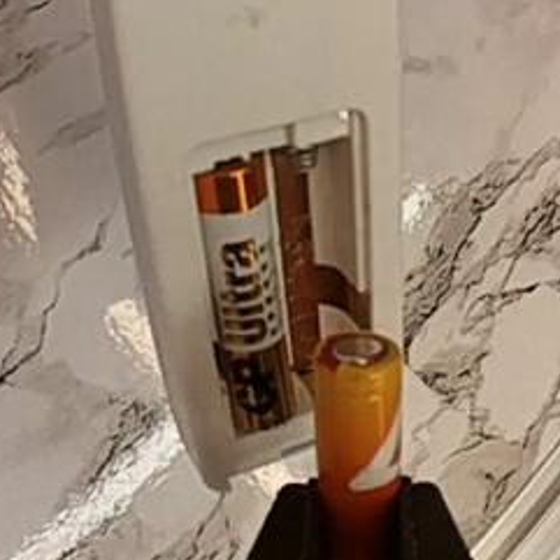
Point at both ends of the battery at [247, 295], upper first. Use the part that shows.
[231, 159] and [265, 430]
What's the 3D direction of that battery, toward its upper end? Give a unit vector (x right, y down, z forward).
x=-0.08, y=-0.83, z=-0.56
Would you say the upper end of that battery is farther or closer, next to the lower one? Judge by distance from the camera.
Closer.
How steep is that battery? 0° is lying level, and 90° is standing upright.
24 degrees.
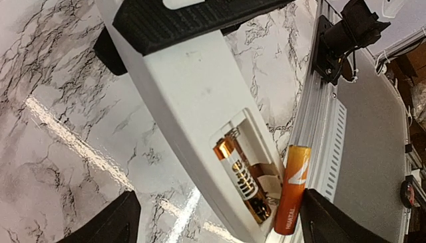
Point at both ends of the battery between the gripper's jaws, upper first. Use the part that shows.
[220, 139] and [266, 220]
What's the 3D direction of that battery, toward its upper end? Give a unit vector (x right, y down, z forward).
x=-0.46, y=-0.85, z=-0.27
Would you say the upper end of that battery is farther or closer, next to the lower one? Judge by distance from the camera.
Closer.
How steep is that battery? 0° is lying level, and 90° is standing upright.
14 degrees.
